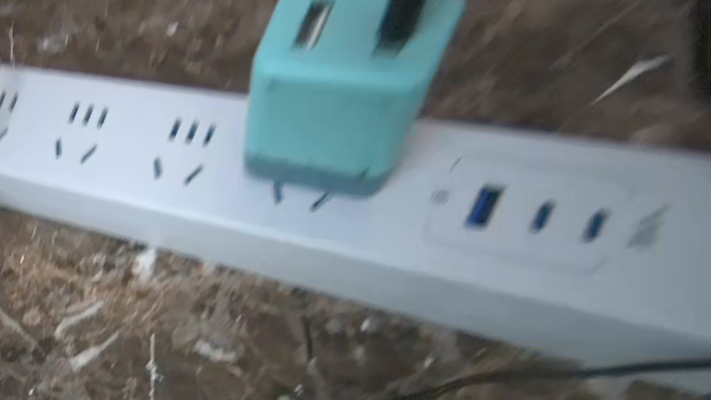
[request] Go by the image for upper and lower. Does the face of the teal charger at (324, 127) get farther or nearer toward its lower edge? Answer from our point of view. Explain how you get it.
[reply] Normal (right, down, forward): (-0.27, 0.80, -0.53)
Result: Farther
